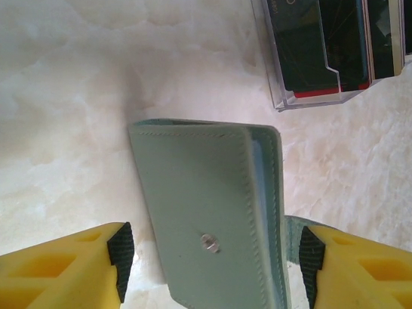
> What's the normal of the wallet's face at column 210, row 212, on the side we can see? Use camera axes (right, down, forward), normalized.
(-0.62, 0.36, -0.69)
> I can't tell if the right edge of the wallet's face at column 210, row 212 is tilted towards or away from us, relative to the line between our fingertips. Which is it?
Towards us.
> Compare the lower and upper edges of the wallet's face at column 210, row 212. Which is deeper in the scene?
The lower edge.
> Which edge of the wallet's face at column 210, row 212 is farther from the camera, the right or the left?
The left edge.
